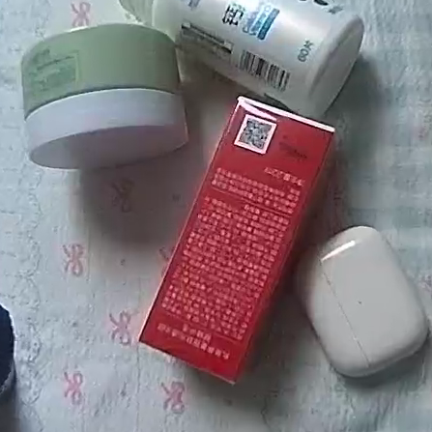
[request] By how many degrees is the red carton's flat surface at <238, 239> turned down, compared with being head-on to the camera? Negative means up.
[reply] -6
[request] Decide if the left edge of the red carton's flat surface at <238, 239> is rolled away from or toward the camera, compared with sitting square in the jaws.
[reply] Away from the camera
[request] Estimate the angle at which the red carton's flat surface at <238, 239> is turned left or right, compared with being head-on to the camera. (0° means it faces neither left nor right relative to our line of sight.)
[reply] 10° left
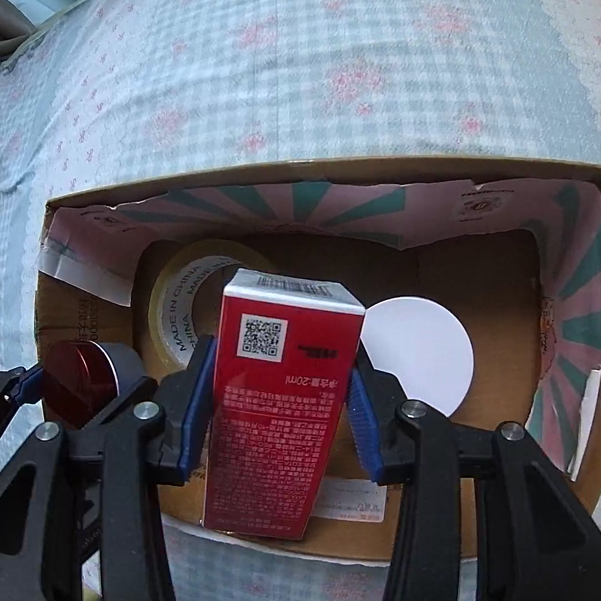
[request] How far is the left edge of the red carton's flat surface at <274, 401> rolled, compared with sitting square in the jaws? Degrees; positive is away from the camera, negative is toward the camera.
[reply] 2
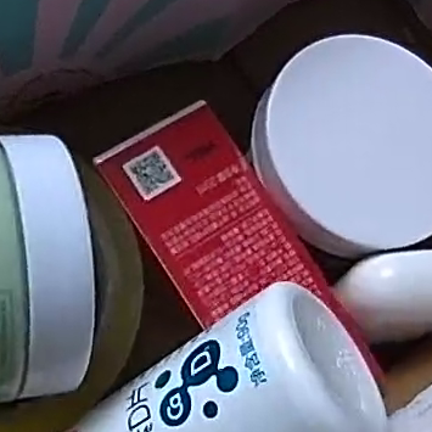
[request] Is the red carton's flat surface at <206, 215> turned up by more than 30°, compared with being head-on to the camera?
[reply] No
